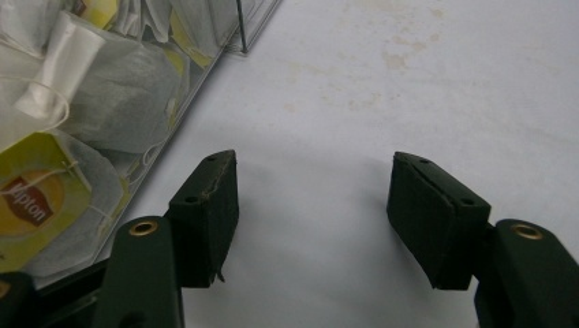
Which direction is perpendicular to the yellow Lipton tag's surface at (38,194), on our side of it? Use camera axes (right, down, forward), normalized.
x=0.93, y=0.30, z=-0.21
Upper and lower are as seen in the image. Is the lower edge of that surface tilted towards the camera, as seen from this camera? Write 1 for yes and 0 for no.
0
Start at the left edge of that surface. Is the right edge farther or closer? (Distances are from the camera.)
Farther
